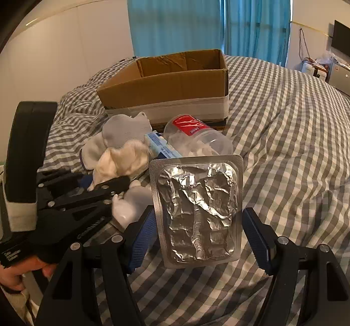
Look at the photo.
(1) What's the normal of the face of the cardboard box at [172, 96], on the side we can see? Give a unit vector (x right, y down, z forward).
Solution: (-0.13, 0.77, -0.63)
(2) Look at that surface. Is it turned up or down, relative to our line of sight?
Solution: down
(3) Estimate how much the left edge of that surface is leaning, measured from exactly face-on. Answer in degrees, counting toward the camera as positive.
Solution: -11
